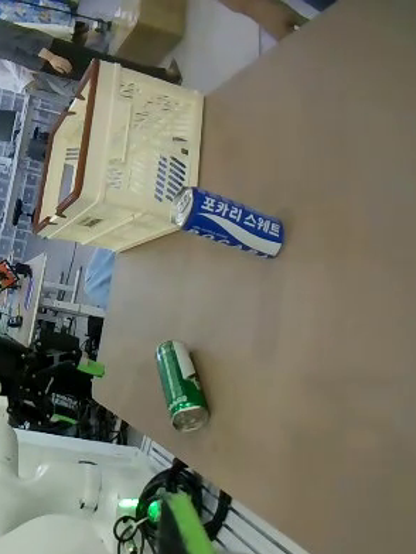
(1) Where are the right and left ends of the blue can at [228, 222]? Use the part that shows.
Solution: [282, 242] and [173, 204]
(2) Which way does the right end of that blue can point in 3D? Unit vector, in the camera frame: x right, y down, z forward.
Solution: x=0.87, y=0.25, z=0.43
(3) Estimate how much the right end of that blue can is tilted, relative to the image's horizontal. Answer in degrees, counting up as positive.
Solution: -19
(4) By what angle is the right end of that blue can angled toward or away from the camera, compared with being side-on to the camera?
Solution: 26° away
